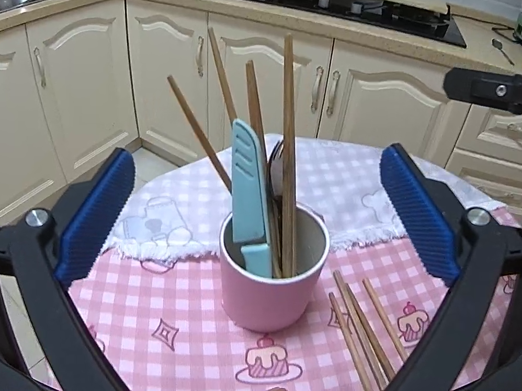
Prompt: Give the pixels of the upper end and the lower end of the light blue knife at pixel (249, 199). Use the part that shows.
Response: (242, 118) and (257, 279)

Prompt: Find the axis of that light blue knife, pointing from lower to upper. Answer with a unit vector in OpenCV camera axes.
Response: [-0.07, -0.94, -0.34]

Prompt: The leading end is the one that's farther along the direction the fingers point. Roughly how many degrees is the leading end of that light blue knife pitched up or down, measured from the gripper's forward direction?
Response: 71° up.

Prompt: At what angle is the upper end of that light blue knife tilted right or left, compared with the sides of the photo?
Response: 5° left.

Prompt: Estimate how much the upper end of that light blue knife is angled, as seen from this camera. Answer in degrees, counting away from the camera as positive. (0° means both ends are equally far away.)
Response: -22

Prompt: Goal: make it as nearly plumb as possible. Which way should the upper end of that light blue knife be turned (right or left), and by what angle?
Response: Turn it 10° right.

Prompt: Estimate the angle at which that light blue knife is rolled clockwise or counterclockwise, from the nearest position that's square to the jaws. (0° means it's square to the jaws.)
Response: 5° counterclockwise.

